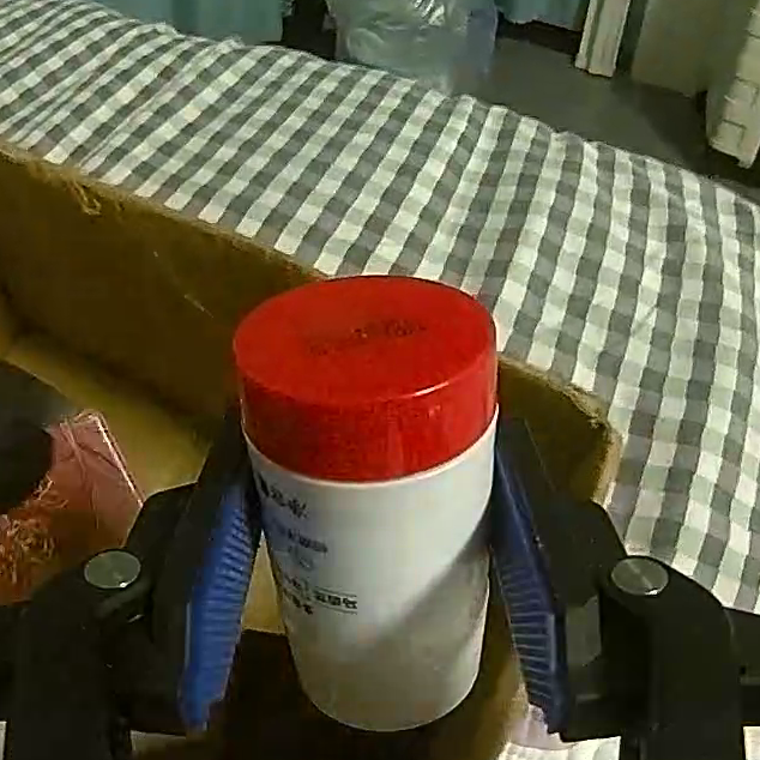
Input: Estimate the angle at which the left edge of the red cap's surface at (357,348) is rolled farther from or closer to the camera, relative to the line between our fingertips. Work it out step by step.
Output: Normal (right, down, forward): (-0.08, -0.81, -0.58)
Line between the fingertips: (1.00, 0.00, 0.01)
Result: 5 degrees farther from the camera
